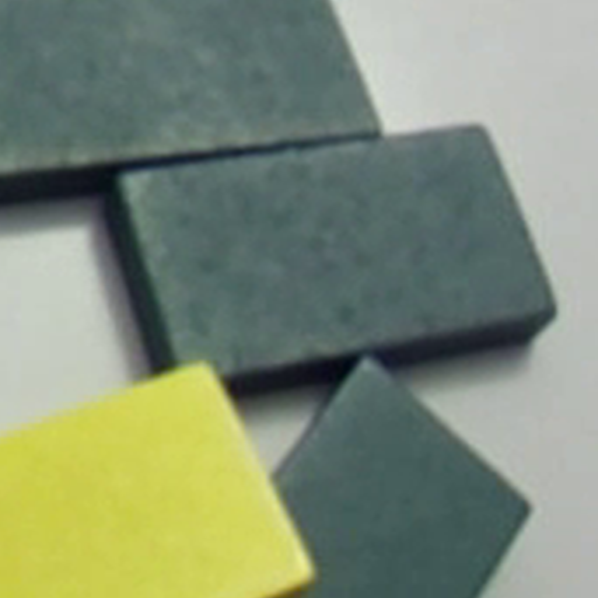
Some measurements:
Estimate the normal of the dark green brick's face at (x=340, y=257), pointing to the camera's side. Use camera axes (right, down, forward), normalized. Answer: (0.36, -0.44, -0.82)
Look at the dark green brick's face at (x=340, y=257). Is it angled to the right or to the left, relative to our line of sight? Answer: right
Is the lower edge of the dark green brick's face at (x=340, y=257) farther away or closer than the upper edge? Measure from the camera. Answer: closer
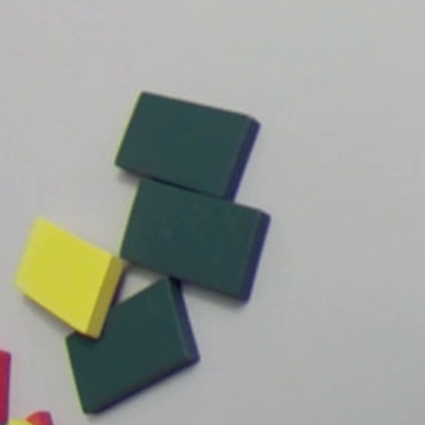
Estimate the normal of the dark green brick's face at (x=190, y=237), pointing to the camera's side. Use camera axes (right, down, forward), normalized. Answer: (-0.54, -0.22, -0.81)
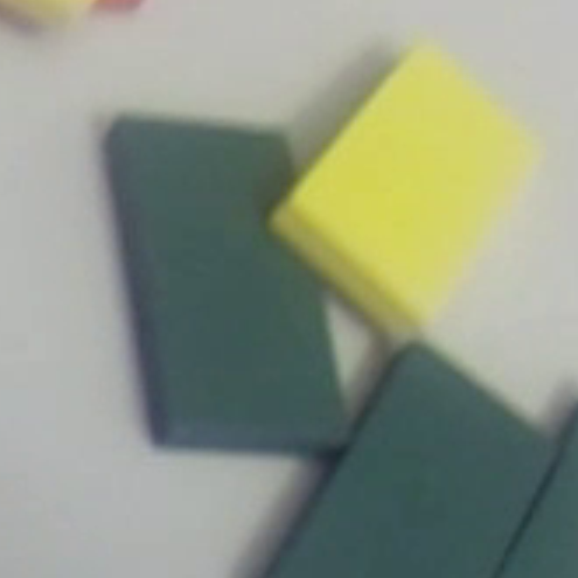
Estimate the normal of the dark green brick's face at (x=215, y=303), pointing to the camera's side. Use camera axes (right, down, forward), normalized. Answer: (0.35, -0.49, -0.80)
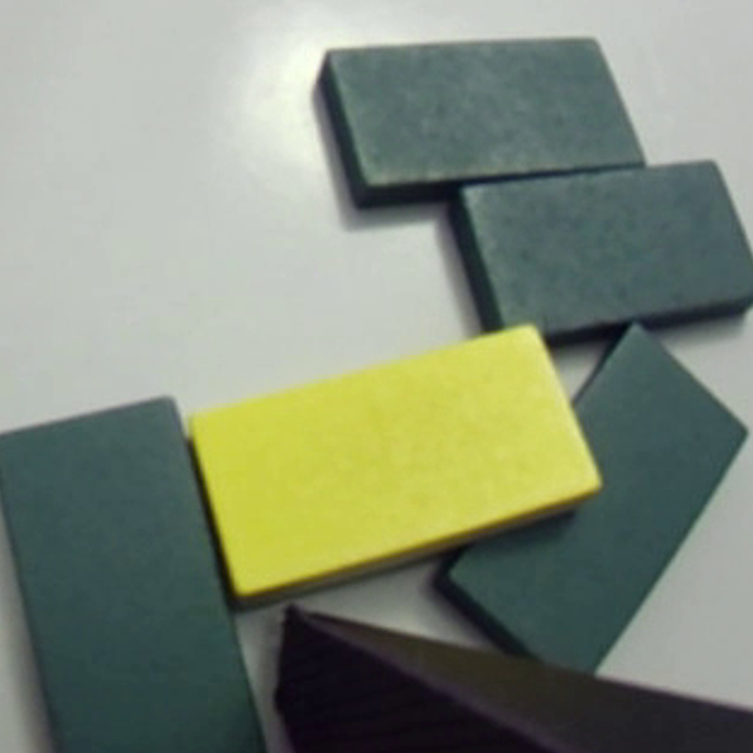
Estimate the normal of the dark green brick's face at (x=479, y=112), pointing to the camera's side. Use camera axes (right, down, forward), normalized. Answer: (0.27, -0.32, -0.91)
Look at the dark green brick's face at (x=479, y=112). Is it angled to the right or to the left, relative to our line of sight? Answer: right
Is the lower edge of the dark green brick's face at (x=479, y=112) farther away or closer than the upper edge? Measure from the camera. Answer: closer
